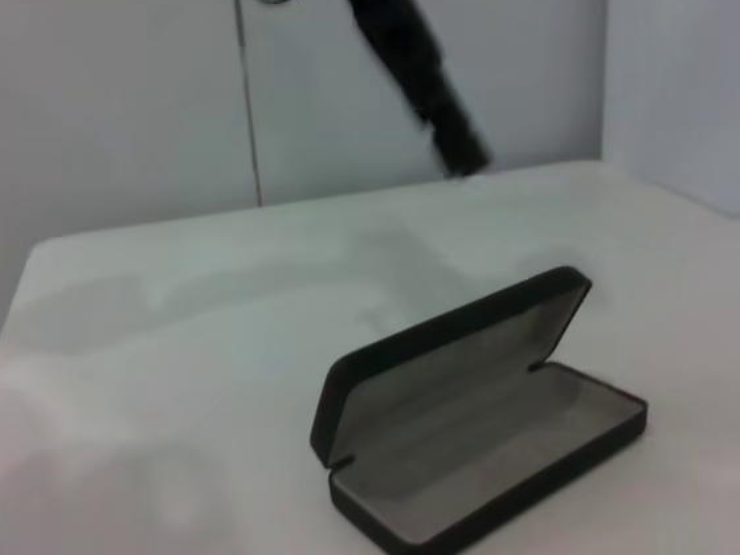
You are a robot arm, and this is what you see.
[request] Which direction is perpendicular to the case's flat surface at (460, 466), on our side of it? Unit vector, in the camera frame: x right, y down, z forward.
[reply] x=-0.01, y=-0.91, z=-0.41
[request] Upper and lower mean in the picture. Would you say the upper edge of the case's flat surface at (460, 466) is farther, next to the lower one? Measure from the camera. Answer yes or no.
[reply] Yes
